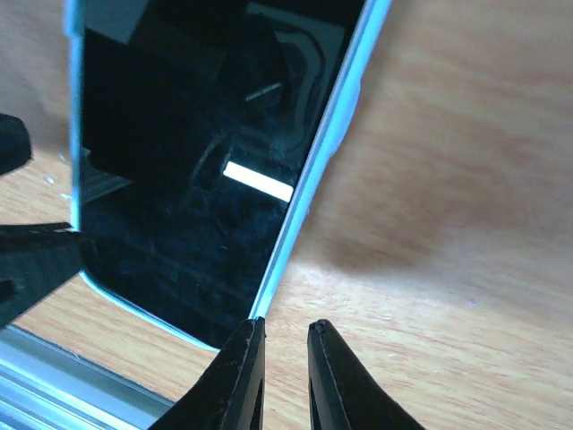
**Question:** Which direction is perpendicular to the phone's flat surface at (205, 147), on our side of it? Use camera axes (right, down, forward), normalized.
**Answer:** x=-0.28, y=0.41, z=-0.87

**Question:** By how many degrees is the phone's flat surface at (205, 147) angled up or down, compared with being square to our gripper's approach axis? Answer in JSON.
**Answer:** {"direction": "up", "degrees": 1}

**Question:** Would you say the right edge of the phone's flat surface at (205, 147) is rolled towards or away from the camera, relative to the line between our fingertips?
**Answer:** towards

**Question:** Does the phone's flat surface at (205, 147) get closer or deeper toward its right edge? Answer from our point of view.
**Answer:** closer

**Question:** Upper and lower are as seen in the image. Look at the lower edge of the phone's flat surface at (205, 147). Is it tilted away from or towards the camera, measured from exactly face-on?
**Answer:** away

